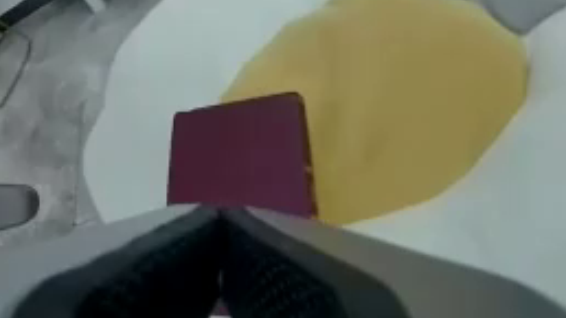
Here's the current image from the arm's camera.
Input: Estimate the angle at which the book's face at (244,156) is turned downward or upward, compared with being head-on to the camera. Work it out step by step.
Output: Normal (right, down, forward): [-0.24, -0.24, -0.94]
Result: upward by 15°
